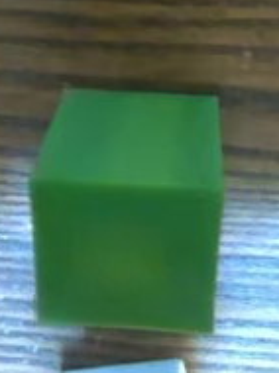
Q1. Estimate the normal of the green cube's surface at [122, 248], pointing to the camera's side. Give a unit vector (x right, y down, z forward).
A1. (-0.09, 0.49, -0.87)

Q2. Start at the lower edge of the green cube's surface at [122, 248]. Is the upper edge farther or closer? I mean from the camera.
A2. closer

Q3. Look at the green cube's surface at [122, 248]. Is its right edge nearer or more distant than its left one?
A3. nearer

